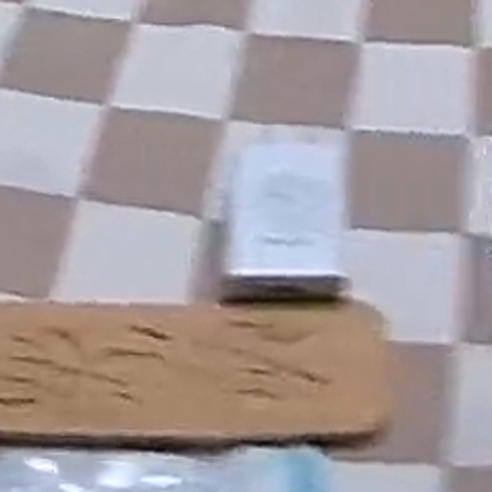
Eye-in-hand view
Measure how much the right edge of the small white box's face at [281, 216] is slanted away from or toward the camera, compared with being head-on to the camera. 2° away from the camera
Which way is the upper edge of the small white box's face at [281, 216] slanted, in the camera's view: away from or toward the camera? away from the camera
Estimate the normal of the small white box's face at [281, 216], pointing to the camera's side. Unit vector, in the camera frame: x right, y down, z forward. (0.00, -0.51, -0.86)
